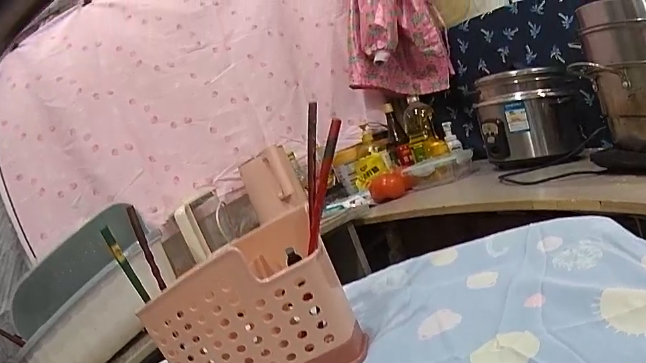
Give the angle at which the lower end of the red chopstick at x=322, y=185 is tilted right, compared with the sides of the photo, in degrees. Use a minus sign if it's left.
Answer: -11
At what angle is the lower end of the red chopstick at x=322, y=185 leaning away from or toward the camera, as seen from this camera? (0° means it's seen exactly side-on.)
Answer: 2 degrees toward
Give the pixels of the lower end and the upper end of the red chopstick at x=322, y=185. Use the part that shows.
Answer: x=311, y=254 and x=337, y=117
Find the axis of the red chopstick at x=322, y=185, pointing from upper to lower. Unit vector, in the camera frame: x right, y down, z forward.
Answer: [-0.13, 0.99, -0.04]
